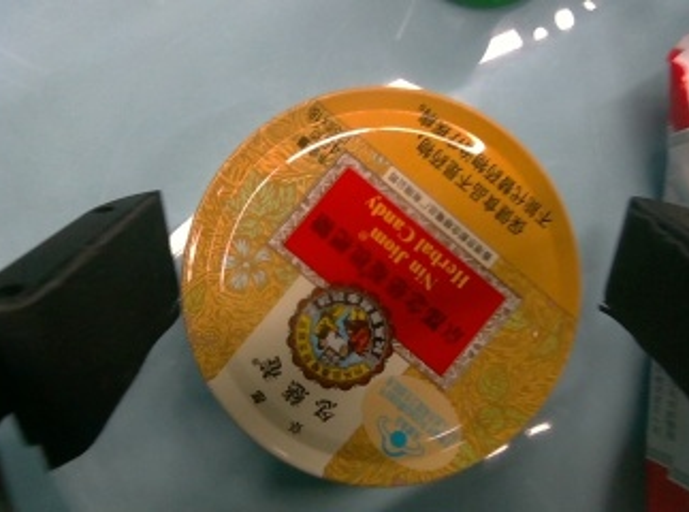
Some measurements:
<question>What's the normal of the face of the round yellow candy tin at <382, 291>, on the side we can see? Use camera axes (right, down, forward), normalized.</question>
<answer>(0.04, -0.02, -1.00)</answer>
